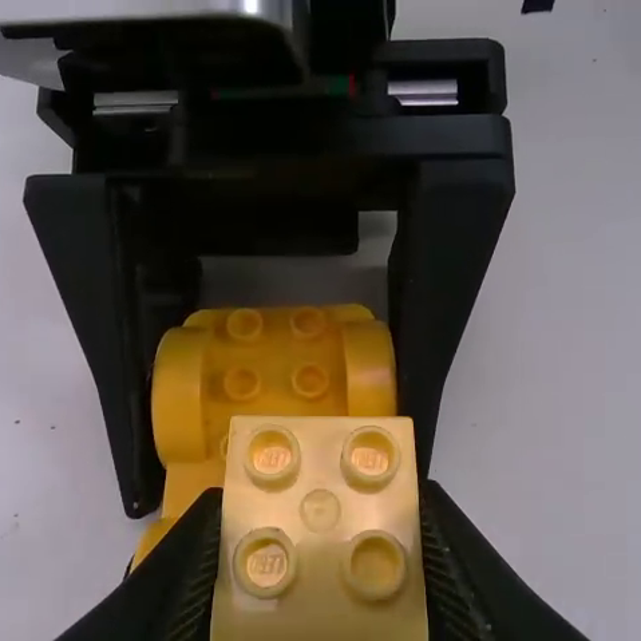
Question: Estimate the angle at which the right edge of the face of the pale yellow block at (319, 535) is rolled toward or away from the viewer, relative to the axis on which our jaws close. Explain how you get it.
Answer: Normal (right, down, forward): (-0.04, -0.47, -0.88)
Line between the fingertips: (1.00, -0.01, 0.00)
Result: toward by 2 deg

